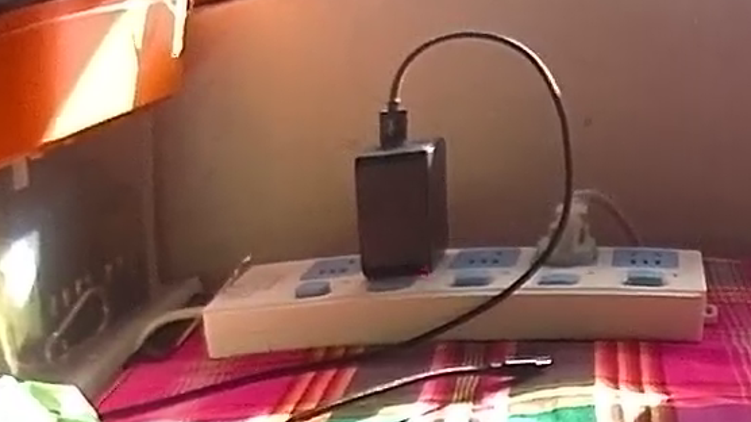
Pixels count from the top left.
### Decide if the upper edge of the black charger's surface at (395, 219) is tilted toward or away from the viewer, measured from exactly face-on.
Toward the viewer

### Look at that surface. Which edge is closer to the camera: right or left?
The right edge

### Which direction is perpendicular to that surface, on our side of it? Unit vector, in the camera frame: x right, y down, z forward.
x=-0.23, y=0.27, z=-0.94

